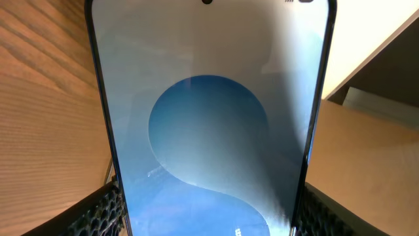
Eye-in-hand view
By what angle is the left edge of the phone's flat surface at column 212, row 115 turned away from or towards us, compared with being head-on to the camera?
1° away
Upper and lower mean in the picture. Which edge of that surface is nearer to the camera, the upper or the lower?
Upper
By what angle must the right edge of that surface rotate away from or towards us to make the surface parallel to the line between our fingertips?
Turn it 1° away from us
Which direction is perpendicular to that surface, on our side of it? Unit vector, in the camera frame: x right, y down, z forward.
(-0.04, 0.32, -0.95)
